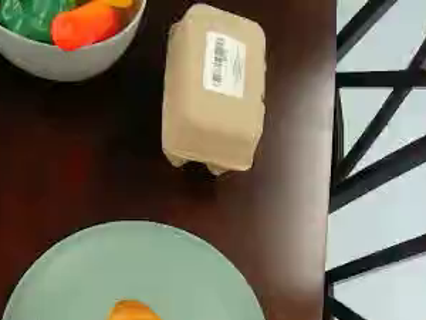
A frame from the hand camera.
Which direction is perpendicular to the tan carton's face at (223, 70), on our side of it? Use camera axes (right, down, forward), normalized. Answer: (0.34, -0.53, -0.78)
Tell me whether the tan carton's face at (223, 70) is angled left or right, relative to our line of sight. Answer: Right
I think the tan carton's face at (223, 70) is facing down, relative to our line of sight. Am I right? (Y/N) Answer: N
